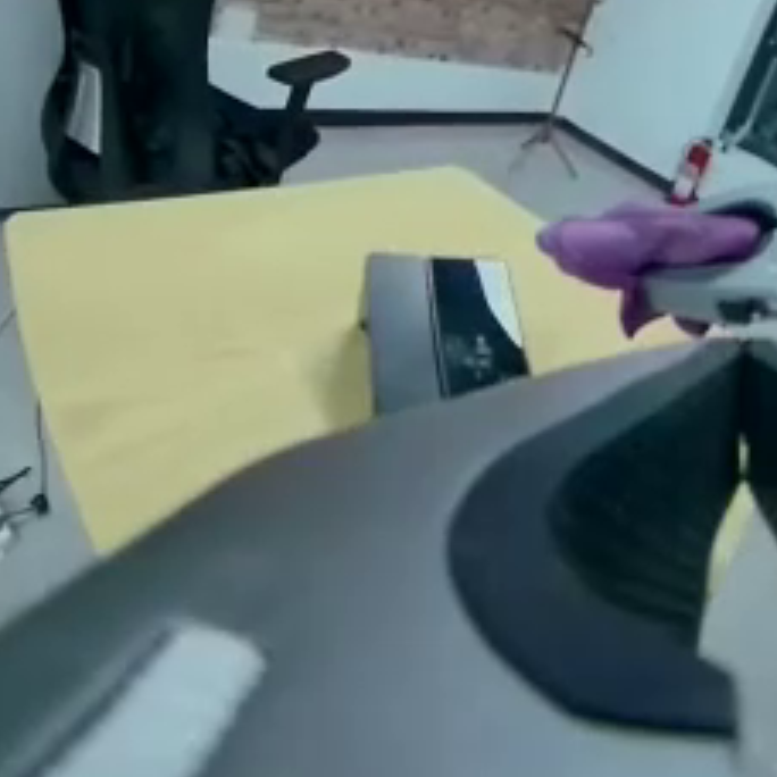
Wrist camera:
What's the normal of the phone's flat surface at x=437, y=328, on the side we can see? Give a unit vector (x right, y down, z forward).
[0.19, -0.34, -0.92]
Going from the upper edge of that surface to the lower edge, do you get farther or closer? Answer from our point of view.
Closer
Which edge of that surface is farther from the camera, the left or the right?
Right
